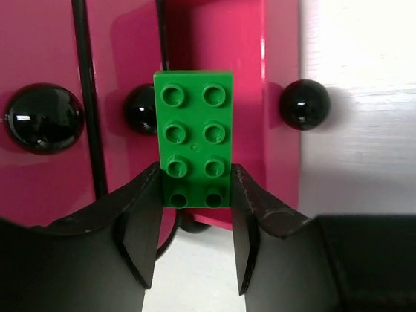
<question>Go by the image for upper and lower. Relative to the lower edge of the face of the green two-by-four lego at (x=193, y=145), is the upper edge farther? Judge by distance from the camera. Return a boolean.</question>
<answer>False</answer>
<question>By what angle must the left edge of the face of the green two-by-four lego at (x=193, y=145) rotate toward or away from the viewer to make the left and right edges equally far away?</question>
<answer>Turn it toward the viewer by 4°.</answer>
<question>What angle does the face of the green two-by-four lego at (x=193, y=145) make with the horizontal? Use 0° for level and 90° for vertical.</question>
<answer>37°.</answer>
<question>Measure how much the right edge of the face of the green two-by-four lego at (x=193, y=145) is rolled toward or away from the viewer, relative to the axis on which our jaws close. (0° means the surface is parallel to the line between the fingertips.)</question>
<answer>Toward by 1°.</answer>
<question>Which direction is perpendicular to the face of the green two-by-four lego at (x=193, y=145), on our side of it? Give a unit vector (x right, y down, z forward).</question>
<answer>x=-0.02, y=0.39, z=-0.92</answer>
